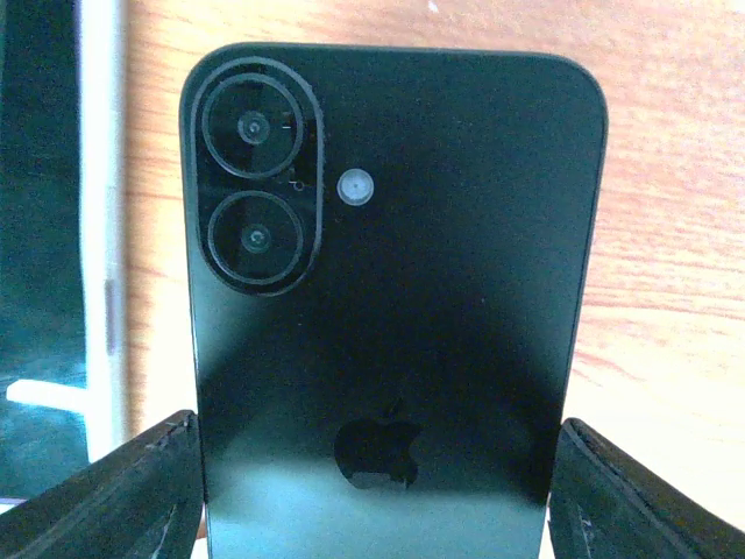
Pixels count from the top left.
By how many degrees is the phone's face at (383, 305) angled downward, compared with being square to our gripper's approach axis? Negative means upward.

-13

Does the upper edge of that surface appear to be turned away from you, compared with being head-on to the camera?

no

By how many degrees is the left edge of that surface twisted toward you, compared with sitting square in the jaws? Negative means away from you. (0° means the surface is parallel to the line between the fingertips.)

2

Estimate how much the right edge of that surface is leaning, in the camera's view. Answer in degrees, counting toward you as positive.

-3

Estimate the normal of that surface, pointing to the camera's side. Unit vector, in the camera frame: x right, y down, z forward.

[0.02, 0.25, -0.97]

